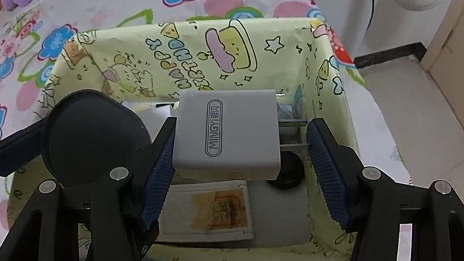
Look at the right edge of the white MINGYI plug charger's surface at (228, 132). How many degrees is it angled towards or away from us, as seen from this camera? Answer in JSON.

{"direction": "towards", "degrees": 5}

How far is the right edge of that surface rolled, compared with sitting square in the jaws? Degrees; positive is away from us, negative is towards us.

-2

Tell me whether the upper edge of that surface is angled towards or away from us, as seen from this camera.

away

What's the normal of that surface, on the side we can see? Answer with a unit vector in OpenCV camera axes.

(-0.07, -0.35, -0.93)

